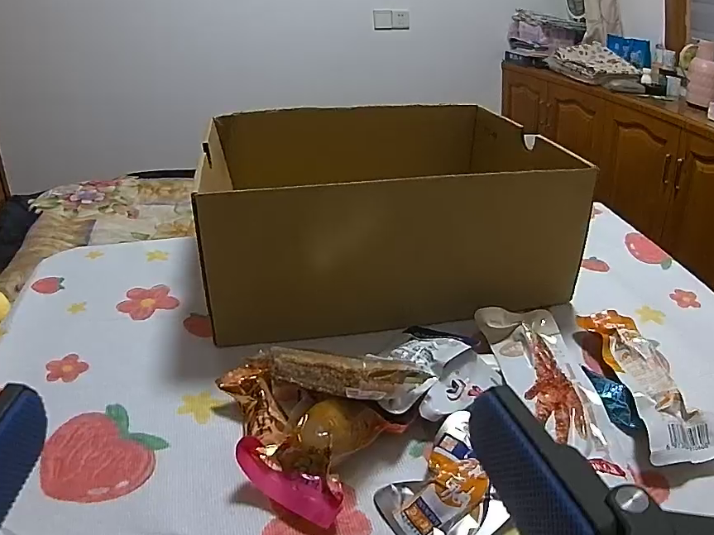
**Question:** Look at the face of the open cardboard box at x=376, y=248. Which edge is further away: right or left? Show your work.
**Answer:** Normal (right, down, forward): [0.22, 0.52, -0.83]
Result: right

